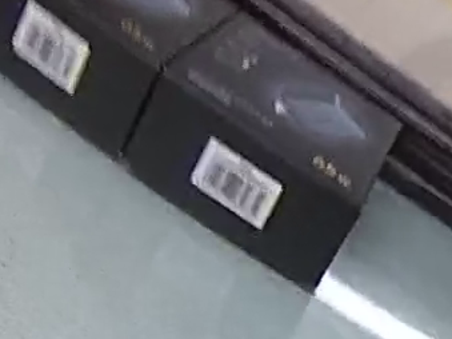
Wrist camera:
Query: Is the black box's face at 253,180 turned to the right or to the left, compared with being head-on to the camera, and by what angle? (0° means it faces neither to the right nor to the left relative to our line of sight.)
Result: to the left by 17°
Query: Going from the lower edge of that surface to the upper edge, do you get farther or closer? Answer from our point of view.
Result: closer
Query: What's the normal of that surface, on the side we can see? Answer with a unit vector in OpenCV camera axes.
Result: (-0.30, 0.31, -0.90)
